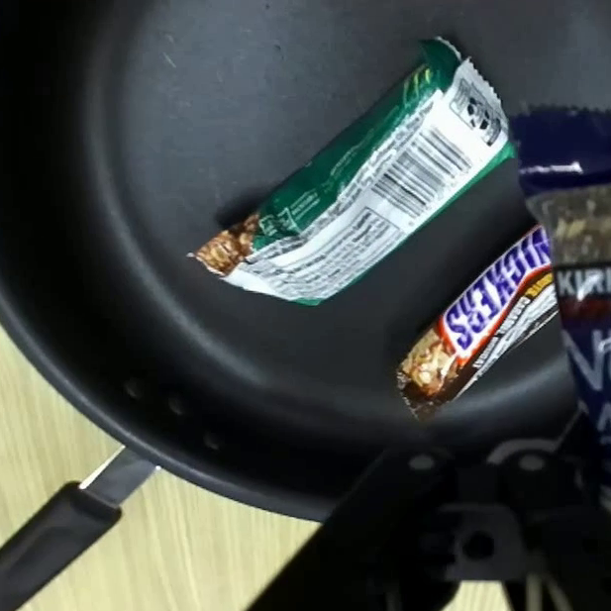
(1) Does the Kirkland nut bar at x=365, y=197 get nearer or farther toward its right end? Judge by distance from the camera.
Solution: Nearer
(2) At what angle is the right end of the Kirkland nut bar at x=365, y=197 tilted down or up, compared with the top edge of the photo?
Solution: Up by 38°
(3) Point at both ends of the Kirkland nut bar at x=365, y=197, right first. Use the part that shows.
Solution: x=496, y=95 and x=234, y=300
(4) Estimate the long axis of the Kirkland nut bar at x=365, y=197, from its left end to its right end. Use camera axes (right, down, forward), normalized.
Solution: (0.69, -0.53, -0.49)
